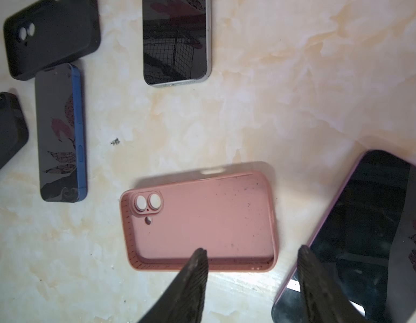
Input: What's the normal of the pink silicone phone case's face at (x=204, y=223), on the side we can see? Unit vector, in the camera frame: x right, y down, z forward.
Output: x=-0.49, y=0.03, z=-0.87
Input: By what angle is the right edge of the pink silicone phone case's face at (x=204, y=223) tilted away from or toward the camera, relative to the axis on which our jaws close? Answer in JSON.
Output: {"direction": "toward", "degrees": 17}
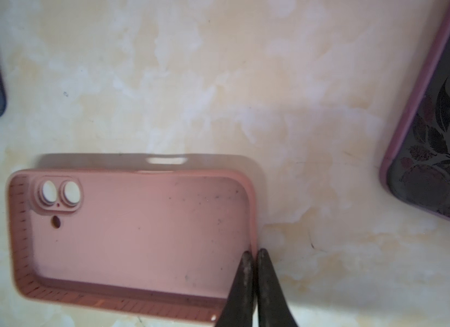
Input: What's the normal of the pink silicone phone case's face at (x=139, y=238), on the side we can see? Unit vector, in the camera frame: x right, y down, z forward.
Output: x=-0.32, y=0.12, z=-0.94
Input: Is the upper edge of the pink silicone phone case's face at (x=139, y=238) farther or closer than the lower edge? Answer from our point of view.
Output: closer
